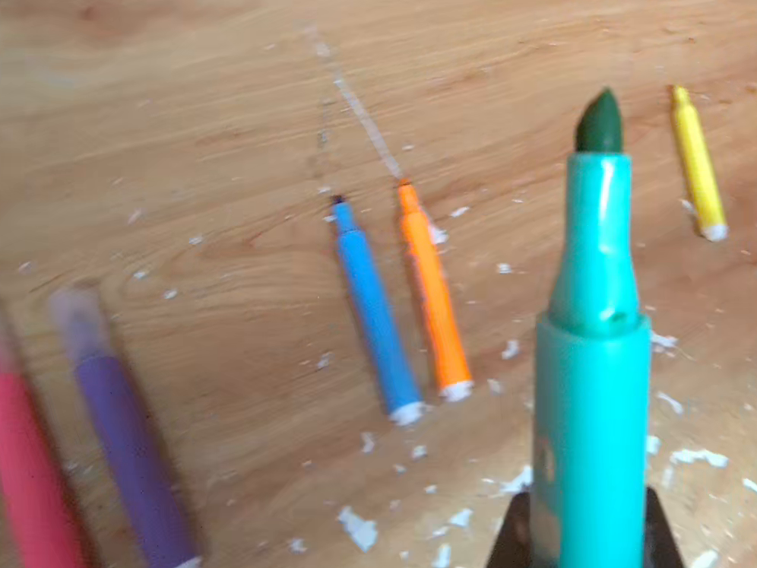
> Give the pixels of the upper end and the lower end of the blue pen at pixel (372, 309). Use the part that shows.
(336, 196) and (409, 423)
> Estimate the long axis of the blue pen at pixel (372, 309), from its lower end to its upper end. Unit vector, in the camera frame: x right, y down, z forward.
(-0.31, -0.87, 0.38)
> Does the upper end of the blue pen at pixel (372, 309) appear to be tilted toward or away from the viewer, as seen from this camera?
Away
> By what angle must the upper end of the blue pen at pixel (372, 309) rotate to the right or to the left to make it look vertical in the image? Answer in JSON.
{"turn": "right", "degrees": 18}
